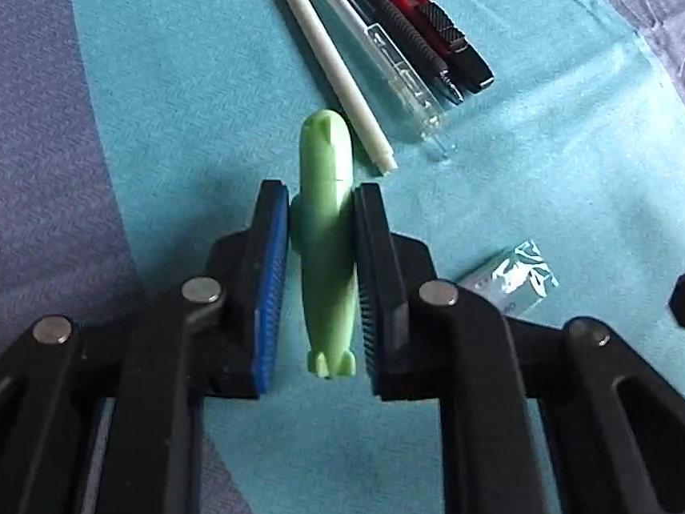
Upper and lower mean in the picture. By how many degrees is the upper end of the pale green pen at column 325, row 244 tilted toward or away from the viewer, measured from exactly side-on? 0°
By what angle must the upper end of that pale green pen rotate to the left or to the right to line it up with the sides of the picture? turn it 3° to the right
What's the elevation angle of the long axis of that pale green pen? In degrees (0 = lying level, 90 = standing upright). 14°
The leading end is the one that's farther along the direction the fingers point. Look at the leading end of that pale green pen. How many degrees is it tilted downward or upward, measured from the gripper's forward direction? 55° upward
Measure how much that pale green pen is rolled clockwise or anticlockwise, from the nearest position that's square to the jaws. 3° anticlockwise
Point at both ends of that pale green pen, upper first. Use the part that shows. column 320, row 110 and column 332, row 377
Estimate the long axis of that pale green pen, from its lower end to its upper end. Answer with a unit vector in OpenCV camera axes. [-0.05, -1.00, -0.03]
